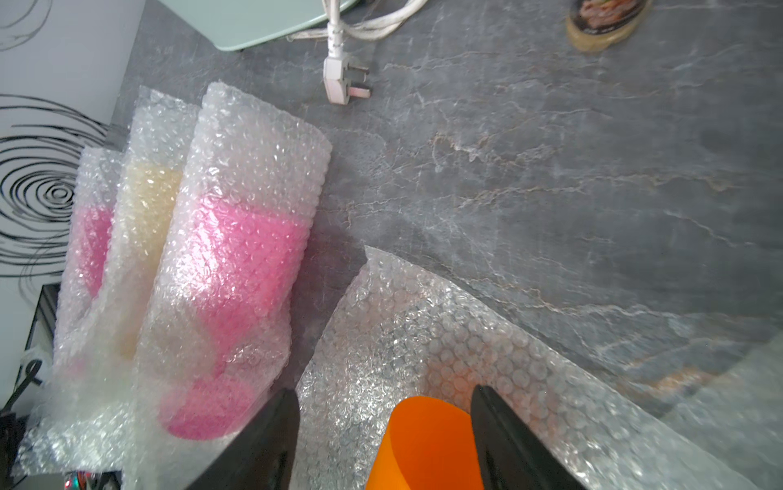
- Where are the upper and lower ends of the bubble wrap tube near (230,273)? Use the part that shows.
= (265,101) and (187,486)
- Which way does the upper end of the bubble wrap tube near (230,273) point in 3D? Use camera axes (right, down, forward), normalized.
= [0.30, -0.94, -0.17]
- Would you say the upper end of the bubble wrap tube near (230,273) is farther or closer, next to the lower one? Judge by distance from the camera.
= closer
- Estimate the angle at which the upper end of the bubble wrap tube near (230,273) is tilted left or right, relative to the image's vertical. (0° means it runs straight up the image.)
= 11 deg right
